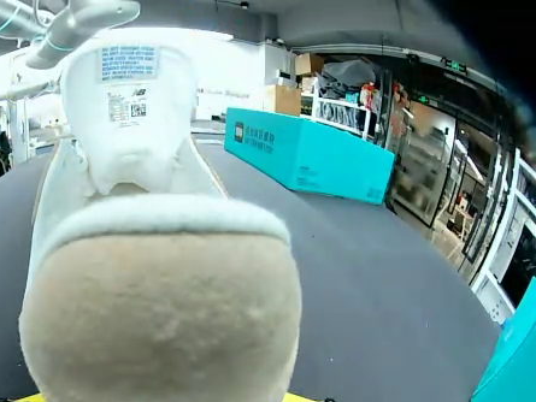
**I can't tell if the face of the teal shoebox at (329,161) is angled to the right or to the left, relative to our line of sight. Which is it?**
right

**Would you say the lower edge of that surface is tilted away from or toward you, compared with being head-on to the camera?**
away

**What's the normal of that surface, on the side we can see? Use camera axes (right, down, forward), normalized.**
x=0.44, y=0.41, z=-0.80

